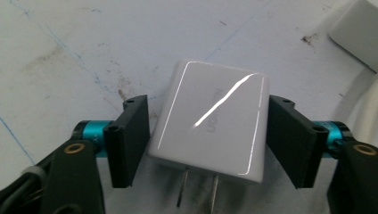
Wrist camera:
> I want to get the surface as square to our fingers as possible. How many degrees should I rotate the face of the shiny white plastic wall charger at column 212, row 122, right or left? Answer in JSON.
{"turn": "right", "degrees": 3}
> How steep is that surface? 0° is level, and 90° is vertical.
2°
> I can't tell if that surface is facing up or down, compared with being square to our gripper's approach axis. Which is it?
Up
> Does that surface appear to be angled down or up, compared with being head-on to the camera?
Up
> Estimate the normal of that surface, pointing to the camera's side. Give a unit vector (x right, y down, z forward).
[-0.04, -0.37, -0.93]
